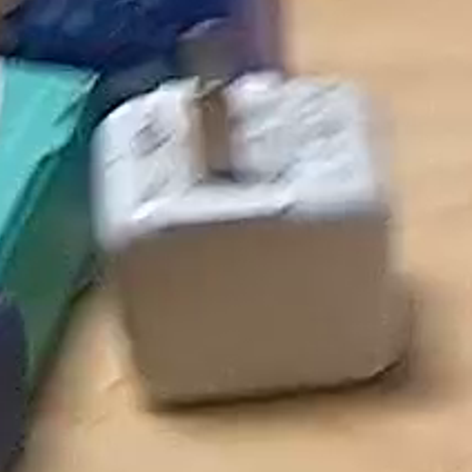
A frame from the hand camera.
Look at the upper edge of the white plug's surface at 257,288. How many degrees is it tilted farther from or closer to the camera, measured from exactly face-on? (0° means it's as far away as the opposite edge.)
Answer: Closer by 45°.
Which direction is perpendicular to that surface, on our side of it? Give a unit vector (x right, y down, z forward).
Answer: [0.04, 0.68, -0.73]
